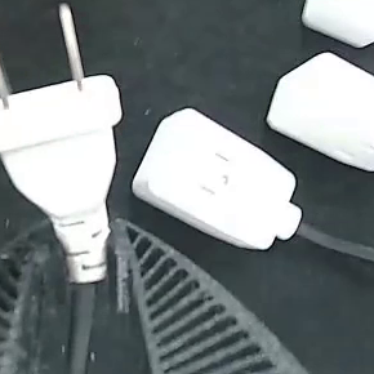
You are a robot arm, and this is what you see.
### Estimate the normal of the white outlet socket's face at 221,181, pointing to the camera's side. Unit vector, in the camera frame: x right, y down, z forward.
(0.37, -0.02, -0.93)

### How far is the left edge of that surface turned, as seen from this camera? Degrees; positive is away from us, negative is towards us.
-25

